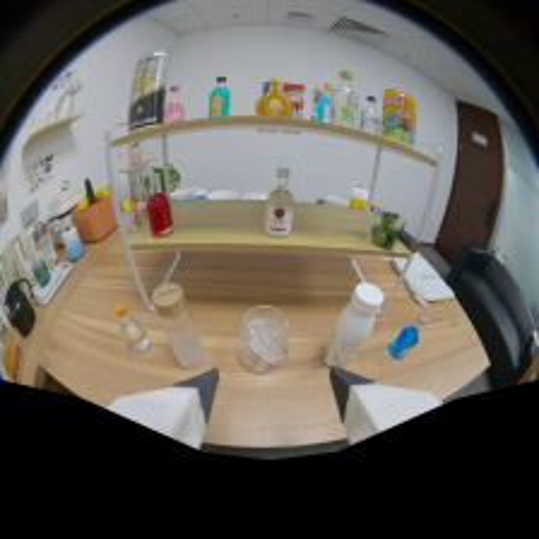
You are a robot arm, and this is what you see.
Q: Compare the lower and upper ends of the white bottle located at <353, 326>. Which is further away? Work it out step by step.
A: Ends: upper <372, 285>; lower <332, 366>
Axis, lower to upper (right, down, forward): x=0.10, y=-0.85, z=-0.51
Result: lower
